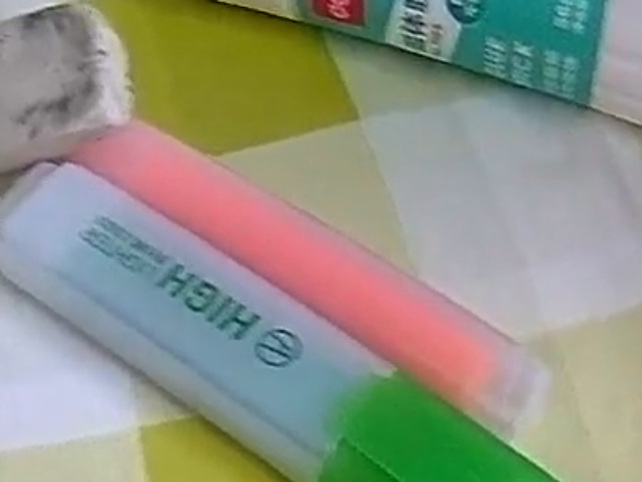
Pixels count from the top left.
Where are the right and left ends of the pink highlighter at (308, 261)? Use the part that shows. (524, 405) and (82, 125)
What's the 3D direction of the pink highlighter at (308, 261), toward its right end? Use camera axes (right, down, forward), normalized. (0.82, 0.46, -0.34)
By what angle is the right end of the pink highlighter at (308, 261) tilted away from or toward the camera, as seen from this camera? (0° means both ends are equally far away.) toward the camera by 21°
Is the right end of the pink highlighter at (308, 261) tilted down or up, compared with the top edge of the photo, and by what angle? down by 32°
